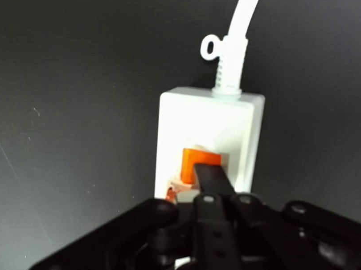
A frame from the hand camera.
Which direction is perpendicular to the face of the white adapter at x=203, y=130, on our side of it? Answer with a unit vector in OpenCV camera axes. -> [-0.20, 0.25, -0.95]
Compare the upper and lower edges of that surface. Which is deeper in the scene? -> the lower edge
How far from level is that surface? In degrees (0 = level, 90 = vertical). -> 10 degrees
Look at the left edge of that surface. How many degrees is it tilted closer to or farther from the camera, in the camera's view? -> 8 degrees farther from the camera
